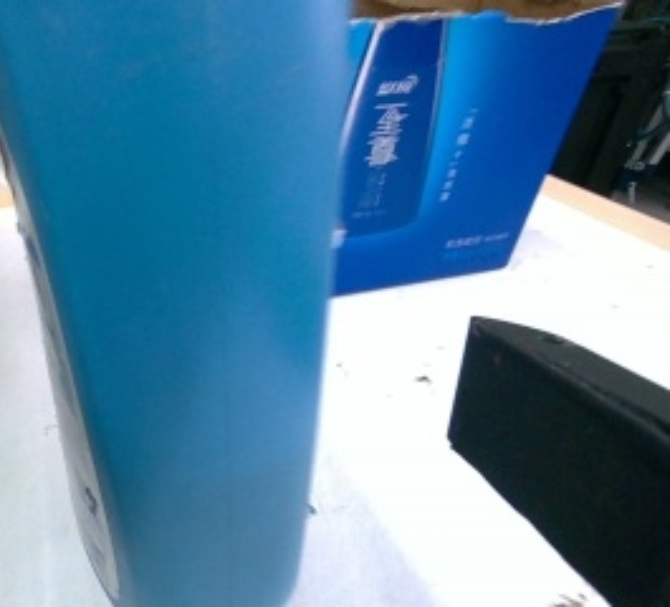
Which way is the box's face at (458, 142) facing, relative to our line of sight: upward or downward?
Down
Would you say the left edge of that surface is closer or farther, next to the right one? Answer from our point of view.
Closer
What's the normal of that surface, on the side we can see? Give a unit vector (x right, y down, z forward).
(0.48, 0.57, -0.67)
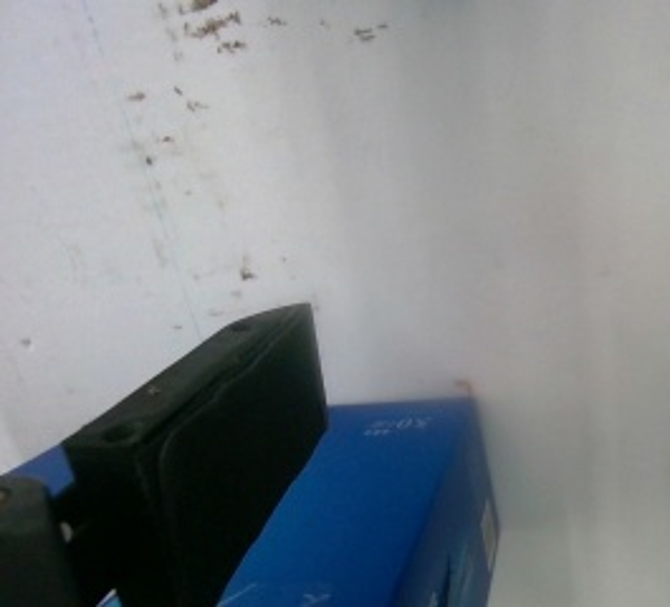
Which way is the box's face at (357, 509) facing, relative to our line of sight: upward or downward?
Up
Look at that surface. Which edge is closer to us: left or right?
Right
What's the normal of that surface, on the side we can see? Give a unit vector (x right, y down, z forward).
(-0.21, -0.94, -0.27)
